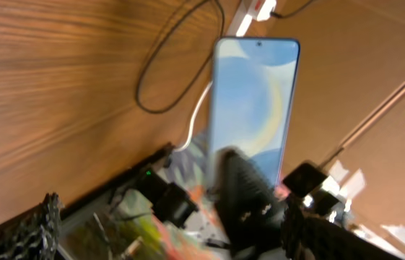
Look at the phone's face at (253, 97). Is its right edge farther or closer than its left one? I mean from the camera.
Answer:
Farther
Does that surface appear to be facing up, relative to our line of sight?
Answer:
No
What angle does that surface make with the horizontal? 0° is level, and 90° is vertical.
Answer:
62°
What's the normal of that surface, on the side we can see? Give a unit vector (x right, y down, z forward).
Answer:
(0.13, 0.30, -0.94)
